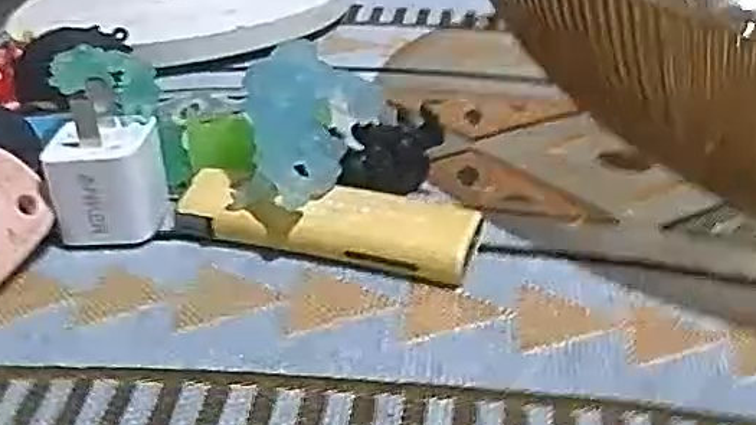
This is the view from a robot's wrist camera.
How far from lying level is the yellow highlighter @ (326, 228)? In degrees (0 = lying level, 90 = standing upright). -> 3 degrees
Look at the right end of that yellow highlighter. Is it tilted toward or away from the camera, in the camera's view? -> toward
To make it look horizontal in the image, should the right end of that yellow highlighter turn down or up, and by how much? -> turn it up by 7 degrees
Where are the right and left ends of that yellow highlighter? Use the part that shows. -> (476, 250) and (176, 214)
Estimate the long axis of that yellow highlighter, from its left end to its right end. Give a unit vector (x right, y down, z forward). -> [0.95, 0.11, -0.29]
